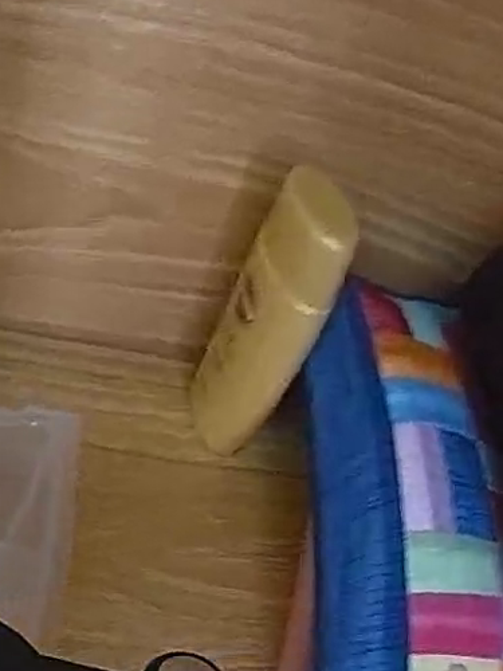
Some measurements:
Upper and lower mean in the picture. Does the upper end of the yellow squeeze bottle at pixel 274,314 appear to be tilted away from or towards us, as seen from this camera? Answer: Towards.
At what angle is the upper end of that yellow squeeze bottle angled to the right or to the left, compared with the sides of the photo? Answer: 26° right.
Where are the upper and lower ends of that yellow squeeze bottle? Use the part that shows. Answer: 335,179 and 203,444
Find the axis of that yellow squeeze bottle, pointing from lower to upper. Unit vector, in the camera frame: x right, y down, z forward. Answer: (0.38, -0.70, -0.61)
